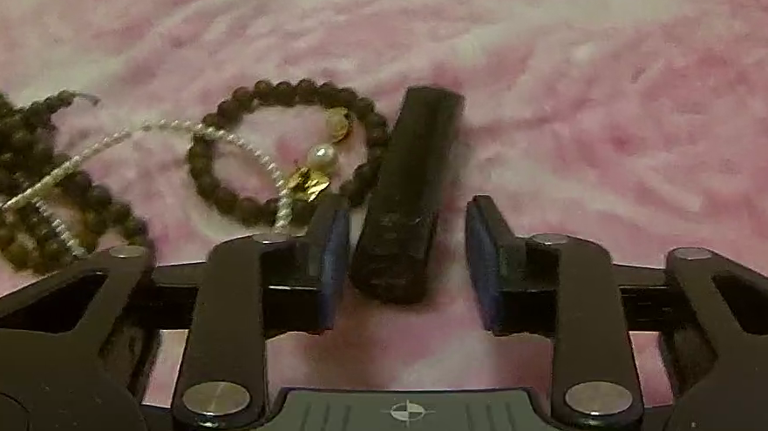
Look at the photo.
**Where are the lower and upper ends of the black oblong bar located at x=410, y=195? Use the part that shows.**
x=384, y=303 and x=435, y=86

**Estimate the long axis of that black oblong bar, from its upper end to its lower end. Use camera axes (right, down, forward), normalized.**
x=-0.20, y=0.77, z=-0.61

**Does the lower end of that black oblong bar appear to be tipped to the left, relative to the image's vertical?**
Yep

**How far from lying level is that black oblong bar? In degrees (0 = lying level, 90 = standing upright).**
1 deg

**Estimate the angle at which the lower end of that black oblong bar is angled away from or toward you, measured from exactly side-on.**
Toward me by 41 deg

